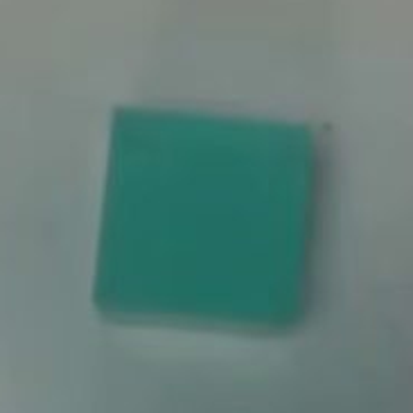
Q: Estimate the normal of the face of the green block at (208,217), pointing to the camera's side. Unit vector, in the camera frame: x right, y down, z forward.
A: x=0.04, y=-0.22, z=-0.97
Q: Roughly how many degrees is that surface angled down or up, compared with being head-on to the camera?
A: 12 degrees up
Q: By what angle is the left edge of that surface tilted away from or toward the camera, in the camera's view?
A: 2 degrees toward
